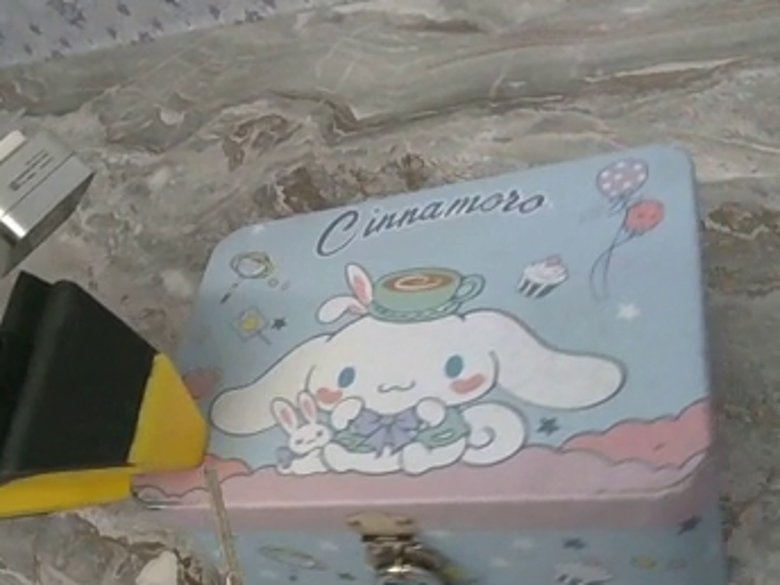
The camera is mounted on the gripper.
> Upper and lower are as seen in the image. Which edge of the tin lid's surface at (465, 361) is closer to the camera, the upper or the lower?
Lower.
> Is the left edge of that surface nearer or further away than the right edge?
Further away.
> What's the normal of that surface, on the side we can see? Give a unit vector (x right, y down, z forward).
x=-0.38, y=-0.58, z=-0.73
